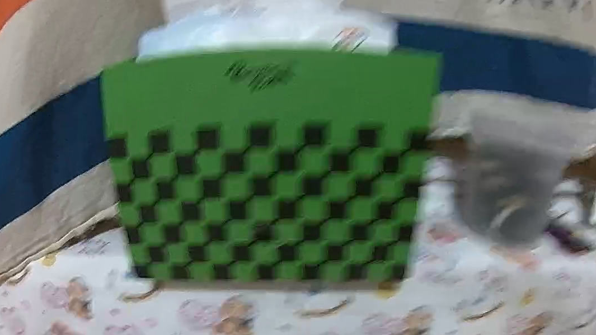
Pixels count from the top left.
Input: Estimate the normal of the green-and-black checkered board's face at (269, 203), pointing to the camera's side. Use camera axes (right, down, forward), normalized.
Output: [0.00, 0.27, -0.96]
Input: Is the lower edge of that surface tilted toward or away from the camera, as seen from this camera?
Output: away
